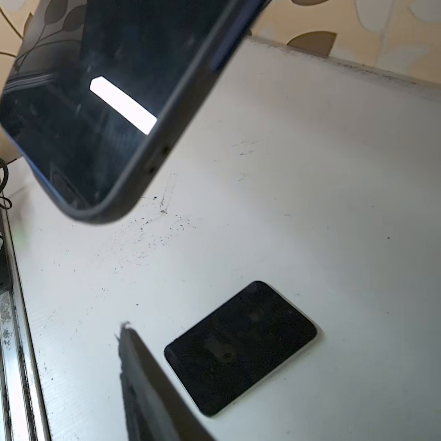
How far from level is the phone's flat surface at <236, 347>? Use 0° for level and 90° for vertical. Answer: 1 deg
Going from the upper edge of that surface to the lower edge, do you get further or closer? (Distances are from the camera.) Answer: Closer
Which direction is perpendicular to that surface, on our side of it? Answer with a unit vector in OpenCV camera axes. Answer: x=0.02, y=-0.60, z=-0.80
